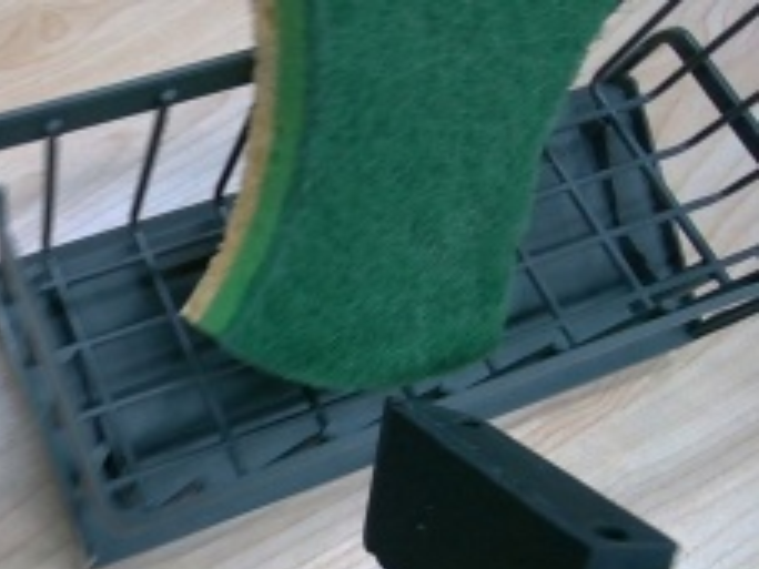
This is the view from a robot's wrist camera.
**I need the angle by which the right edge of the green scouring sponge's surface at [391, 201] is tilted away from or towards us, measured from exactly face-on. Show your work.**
Normal (right, down, forward): x=0.57, y=0.29, z=-0.77
Result: away by 36°

